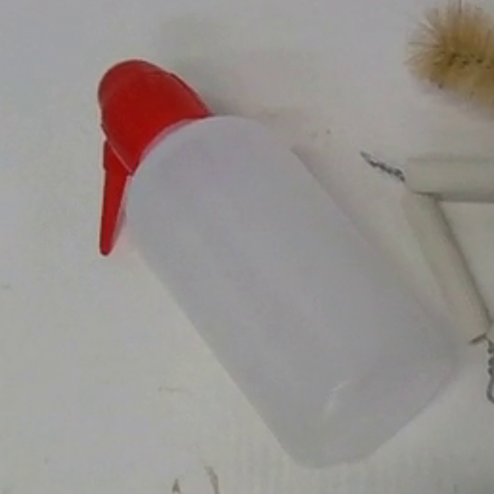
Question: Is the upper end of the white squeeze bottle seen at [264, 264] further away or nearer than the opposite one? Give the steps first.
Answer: Ends: upper [102, 75]; lower [403, 426]
Axis, lower to upper (right, down, forward): (-0.54, -0.63, 0.56)
Result: further away

